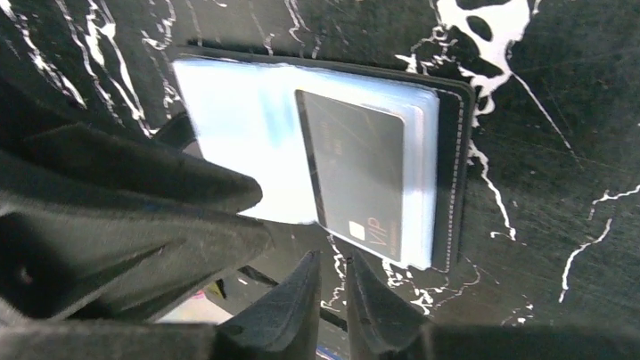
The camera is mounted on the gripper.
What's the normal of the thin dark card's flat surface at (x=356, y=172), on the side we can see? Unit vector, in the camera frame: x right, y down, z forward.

(-0.57, 0.56, -0.60)

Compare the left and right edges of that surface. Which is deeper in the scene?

the left edge

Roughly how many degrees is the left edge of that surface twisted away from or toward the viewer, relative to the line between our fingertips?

away from the viewer by 34 deg

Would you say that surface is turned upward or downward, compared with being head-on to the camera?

downward

